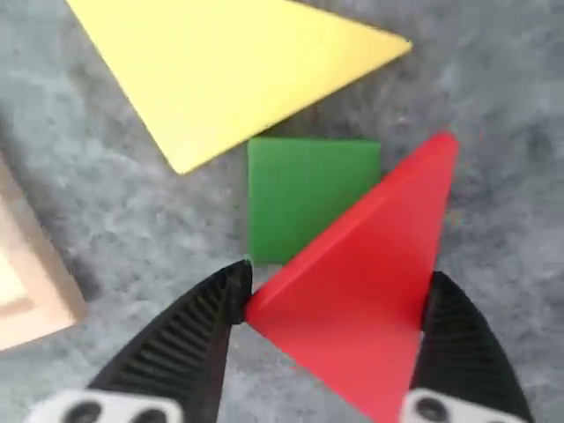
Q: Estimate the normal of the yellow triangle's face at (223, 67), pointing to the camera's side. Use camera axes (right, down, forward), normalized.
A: (-0.07, 0.28, -0.96)
